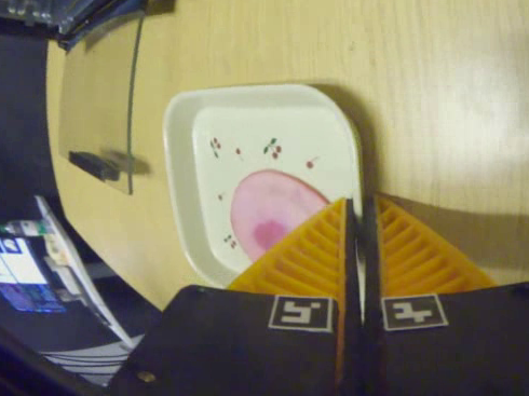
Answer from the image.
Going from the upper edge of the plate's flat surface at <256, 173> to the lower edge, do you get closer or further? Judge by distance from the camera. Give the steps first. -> Normal (right, down, forward): (-0.70, 0.24, -0.67)
Result: Further.
